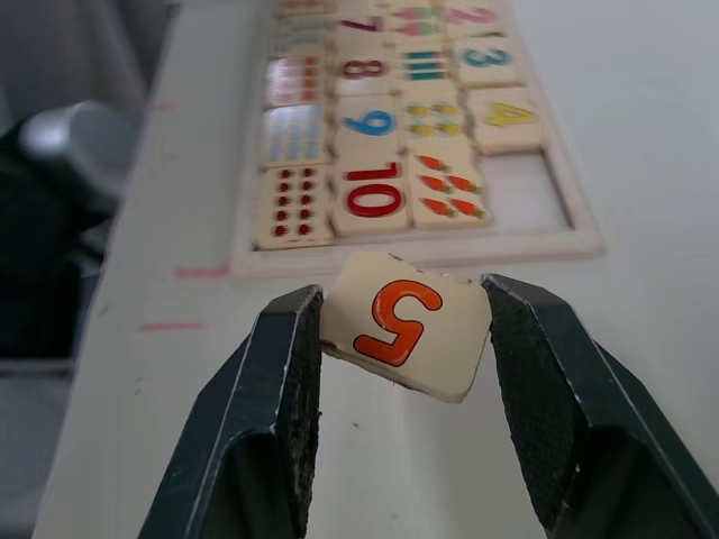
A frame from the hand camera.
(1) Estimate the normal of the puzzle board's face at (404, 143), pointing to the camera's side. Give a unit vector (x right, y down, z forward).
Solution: x=-0.06, y=-0.49, z=-0.87
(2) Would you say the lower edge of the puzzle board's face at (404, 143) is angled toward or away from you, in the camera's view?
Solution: Toward me
